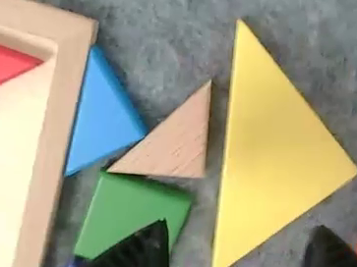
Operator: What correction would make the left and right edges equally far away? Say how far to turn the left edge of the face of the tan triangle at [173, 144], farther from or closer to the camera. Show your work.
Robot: Normal (right, down, forward): (-0.04, 0.26, -0.97)
Result: Turn it closer to the camera by 3°
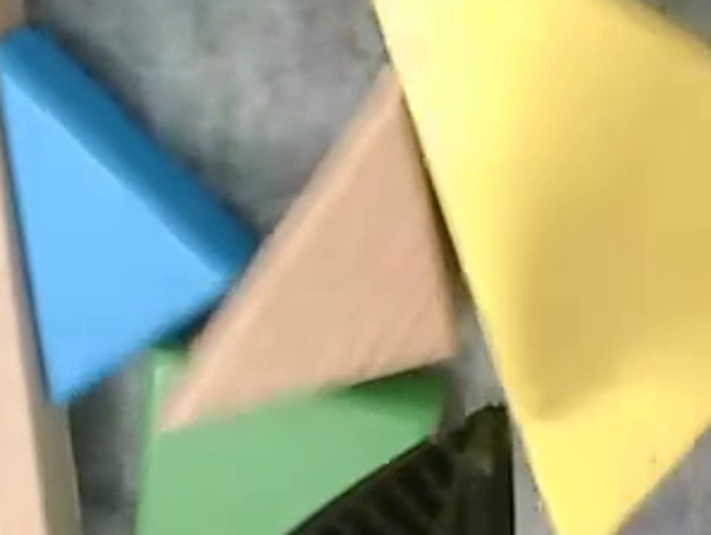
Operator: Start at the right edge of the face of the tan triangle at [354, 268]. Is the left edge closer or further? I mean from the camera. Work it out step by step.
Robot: Normal (right, down, forward): (-0.22, 0.47, -0.85)
Result: Further
